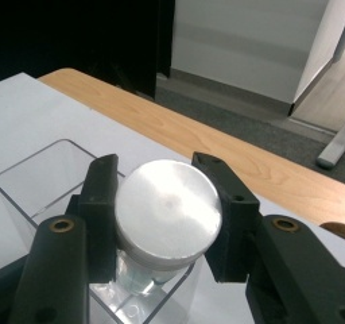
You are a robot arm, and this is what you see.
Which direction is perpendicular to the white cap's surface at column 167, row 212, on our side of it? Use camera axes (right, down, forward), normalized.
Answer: x=0.12, y=-0.51, z=-0.85
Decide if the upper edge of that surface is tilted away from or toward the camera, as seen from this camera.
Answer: Away
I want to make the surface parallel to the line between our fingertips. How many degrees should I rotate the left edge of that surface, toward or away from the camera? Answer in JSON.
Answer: {"turn": "toward", "degrees": 1}
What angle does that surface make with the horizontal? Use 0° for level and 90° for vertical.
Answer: 18 deg
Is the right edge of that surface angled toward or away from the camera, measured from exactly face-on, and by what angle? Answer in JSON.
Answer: {"direction": "away", "degrees": 7}
